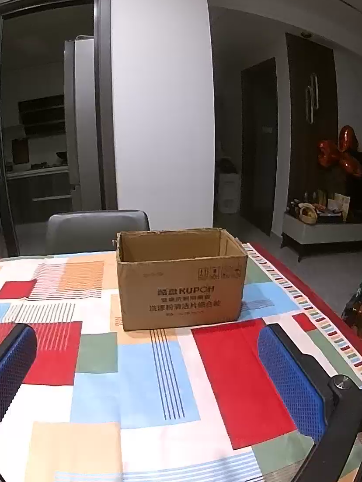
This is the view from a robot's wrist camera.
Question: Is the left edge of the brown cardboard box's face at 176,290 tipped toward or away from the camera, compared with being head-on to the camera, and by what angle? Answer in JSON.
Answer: {"direction": "toward", "degrees": 11}

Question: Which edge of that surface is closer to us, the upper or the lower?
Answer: The upper edge.

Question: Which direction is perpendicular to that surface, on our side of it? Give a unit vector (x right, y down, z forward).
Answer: [0.18, 0.39, -0.90]

